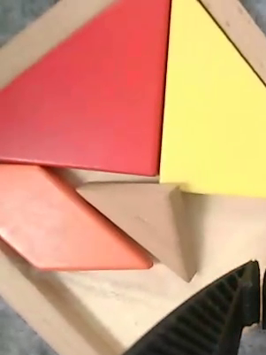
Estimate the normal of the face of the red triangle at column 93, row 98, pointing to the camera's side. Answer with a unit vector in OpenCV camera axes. x=-0.25, y=0.00, z=-0.97
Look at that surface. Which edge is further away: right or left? left
